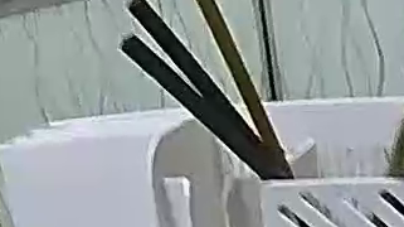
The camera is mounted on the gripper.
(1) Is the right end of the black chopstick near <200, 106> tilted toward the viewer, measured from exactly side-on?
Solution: Nope
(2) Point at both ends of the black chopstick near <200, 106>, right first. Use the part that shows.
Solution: <276, 175> and <122, 39>
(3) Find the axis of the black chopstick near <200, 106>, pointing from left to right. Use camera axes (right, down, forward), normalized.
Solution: (0.70, 0.64, 0.32)
